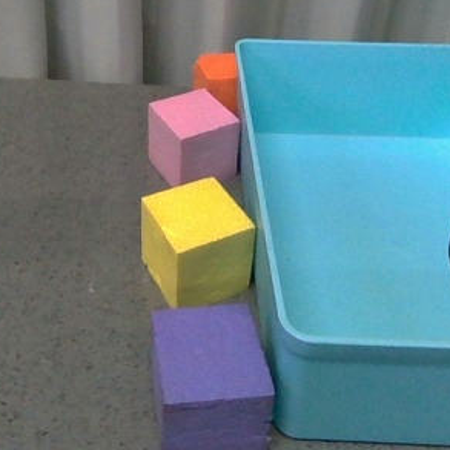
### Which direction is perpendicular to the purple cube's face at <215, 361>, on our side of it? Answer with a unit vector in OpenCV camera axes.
x=0.07, y=-0.72, z=-0.69

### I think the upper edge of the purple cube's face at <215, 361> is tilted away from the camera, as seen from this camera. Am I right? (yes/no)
Yes

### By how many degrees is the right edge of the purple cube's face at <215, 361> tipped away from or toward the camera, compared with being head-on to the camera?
Away from the camera by 5 deg

